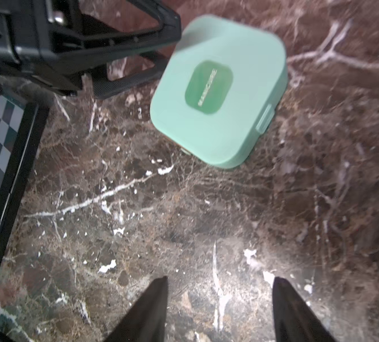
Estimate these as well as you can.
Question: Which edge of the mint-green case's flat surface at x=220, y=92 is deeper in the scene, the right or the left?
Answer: left

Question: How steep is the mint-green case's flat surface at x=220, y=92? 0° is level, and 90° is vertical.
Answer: 0 deg

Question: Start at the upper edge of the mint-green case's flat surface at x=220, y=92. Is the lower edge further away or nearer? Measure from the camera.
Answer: nearer

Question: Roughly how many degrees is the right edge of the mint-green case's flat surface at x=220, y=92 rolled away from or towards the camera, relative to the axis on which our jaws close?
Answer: 22 deg towards

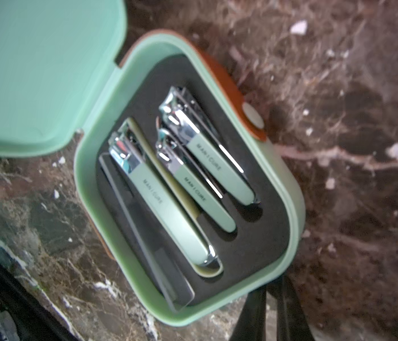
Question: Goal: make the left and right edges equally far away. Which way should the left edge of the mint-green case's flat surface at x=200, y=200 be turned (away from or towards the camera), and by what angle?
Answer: turn it 36 deg towards the camera

